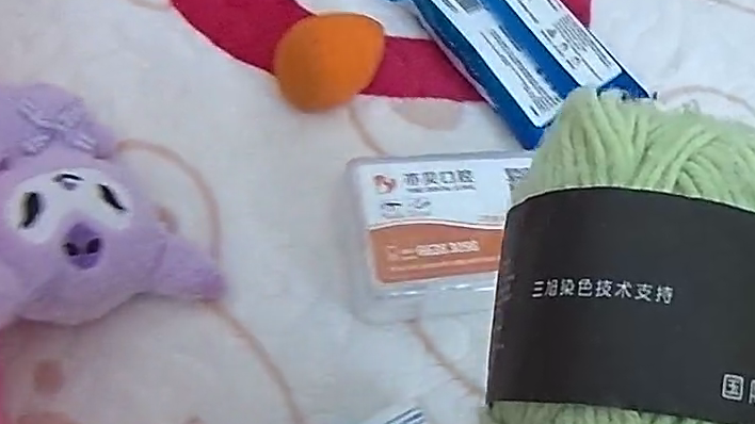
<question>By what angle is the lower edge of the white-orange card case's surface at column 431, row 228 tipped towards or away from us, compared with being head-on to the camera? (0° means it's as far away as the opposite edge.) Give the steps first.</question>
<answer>Normal (right, down, forward): x=0.20, y=-0.41, z=-0.89
Result: Towards by 24°</answer>
